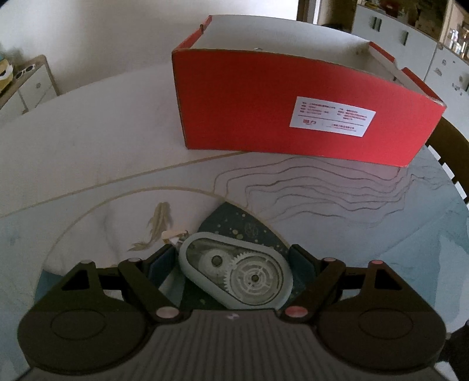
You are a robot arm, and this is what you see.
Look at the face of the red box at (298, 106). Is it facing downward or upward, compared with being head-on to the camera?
Down.
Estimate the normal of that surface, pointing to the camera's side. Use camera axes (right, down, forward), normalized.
x=-0.04, y=0.85, z=-0.53
